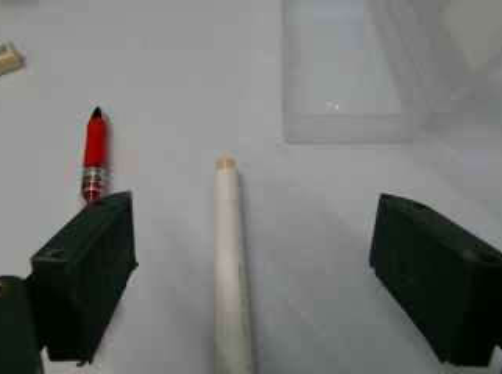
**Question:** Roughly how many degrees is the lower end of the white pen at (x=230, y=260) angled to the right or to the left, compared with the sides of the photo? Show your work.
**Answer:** Ends: lower (x=234, y=373); upper (x=225, y=159)
Result: 2° right

